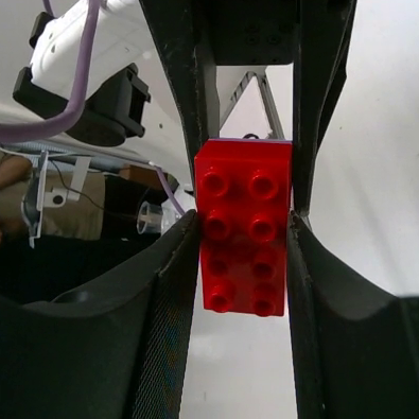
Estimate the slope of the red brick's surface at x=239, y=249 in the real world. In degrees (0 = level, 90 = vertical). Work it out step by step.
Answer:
Normal (right, down, forward): [-0.19, 0.45, -0.87]
Up: [-0.91, -0.19, -0.37]
Result: 66 deg
